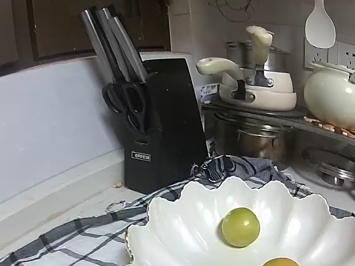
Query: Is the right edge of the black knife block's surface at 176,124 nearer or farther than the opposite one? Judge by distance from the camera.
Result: farther
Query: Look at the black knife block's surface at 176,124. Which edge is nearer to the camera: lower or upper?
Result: the upper edge
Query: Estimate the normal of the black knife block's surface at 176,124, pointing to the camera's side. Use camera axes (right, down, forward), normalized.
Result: (0.79, 0.14, -0.60)
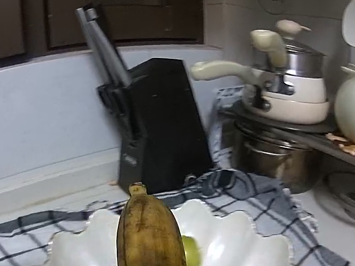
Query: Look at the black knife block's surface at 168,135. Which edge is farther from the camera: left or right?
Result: the right edge
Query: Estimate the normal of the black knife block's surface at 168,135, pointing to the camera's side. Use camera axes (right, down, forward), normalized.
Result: (0.56, 0.26, -0.79)
